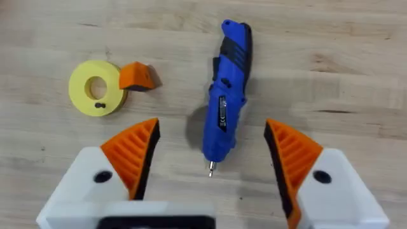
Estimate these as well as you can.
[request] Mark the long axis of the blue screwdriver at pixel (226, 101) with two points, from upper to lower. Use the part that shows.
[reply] (242, 22) and (210, 177)
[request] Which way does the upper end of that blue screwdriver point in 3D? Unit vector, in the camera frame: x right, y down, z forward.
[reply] x=0.20, y=-0.98, z=-0.04
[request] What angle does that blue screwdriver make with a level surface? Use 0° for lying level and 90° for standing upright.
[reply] 2°
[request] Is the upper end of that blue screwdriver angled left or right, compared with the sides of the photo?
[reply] Right
